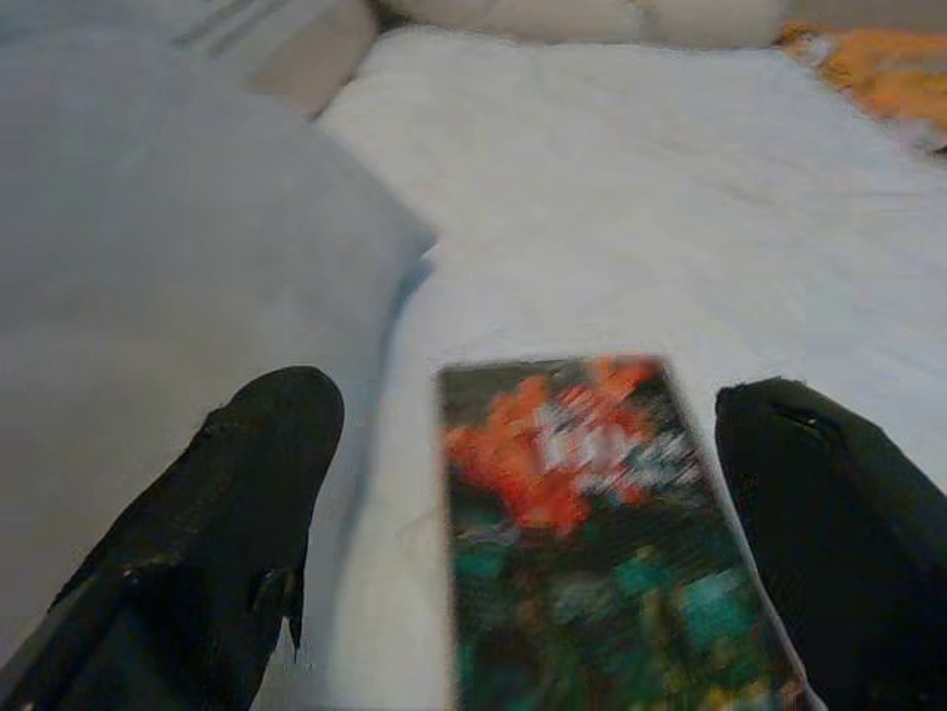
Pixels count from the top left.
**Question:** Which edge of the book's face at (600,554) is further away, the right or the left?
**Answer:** The right edge

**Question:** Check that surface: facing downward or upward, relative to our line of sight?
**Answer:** Upward

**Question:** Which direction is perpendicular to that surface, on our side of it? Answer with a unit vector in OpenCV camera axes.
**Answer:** [0.09, -0.73, -0.68]

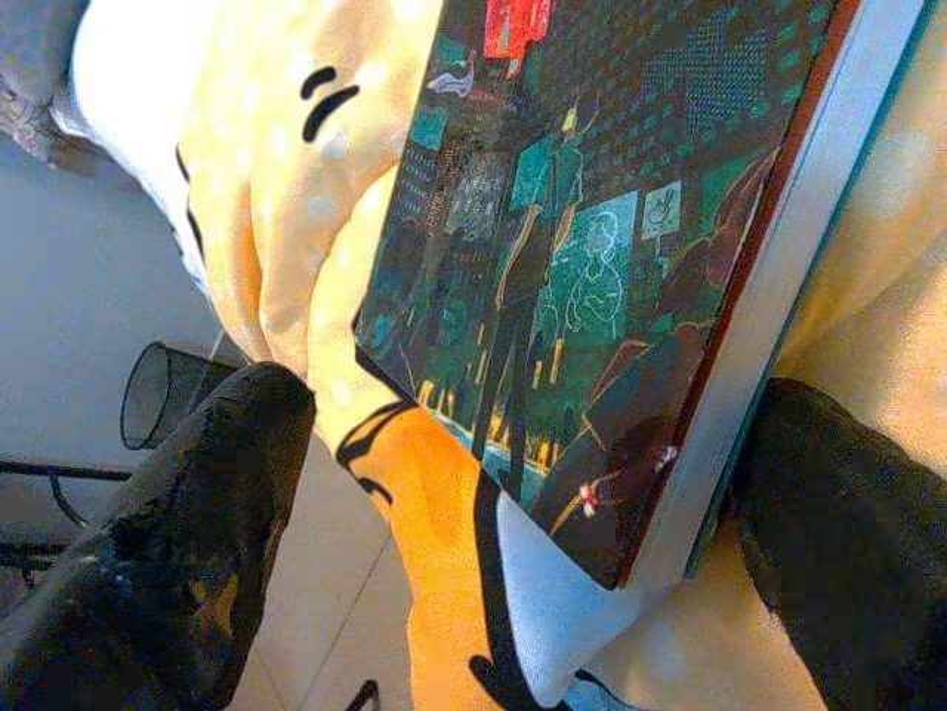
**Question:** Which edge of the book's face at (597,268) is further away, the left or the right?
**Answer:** The left edge

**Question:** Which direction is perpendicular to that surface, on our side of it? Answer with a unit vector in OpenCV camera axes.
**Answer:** [-0.86, -0.13, -0.49]

